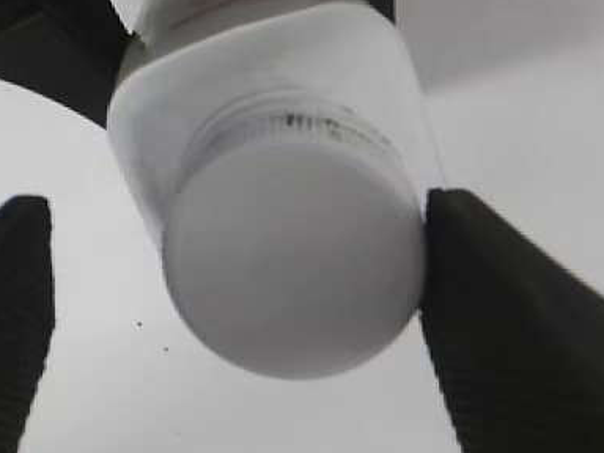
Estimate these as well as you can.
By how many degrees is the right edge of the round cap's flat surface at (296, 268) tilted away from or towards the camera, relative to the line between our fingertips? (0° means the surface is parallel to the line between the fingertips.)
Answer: towards the camera by 2°
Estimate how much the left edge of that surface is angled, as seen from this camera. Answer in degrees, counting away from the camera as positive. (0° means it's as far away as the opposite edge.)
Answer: -3
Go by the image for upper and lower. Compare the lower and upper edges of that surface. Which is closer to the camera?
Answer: the upper edge
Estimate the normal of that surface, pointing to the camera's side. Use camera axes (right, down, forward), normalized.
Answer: [0.05, 0.43, -0.90]
